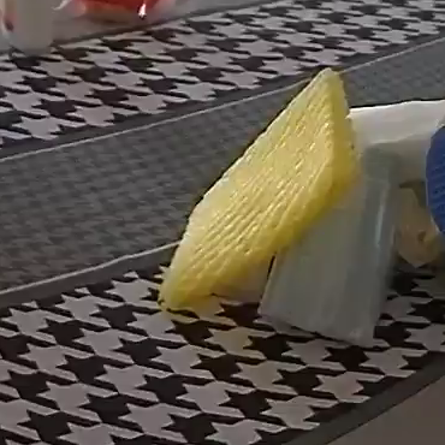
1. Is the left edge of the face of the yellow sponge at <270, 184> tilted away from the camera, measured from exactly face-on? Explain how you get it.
Normal (right, down, forward): x=-0.77, y=-0.38, z=-0.51
Result: Yes.
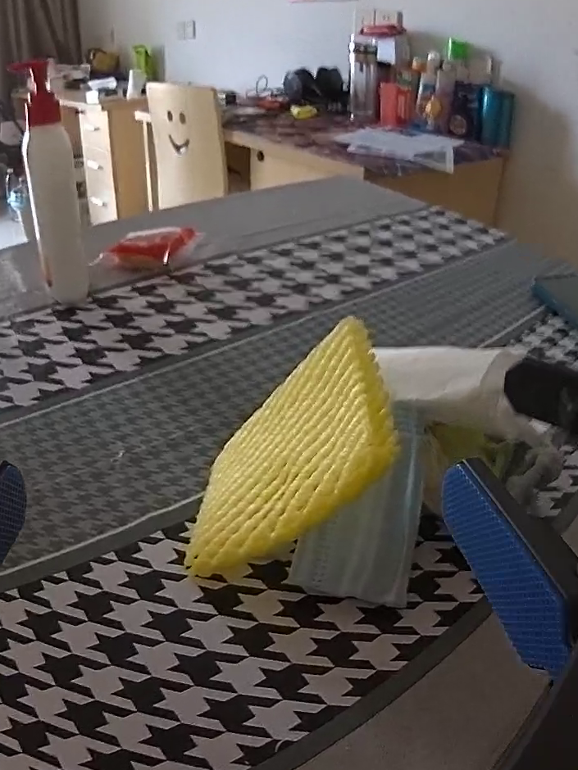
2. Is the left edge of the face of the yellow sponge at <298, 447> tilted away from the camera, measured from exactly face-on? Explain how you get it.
Normal (right, down, forward): x=-0.80, y=-0.37, z=-0.47
Result: Yes.
